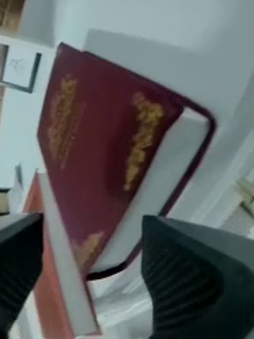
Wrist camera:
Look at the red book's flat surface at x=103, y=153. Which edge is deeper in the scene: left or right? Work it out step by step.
Normal (right, down, forward): x=-0.77, y=0.01, z=-0.63
Result: left

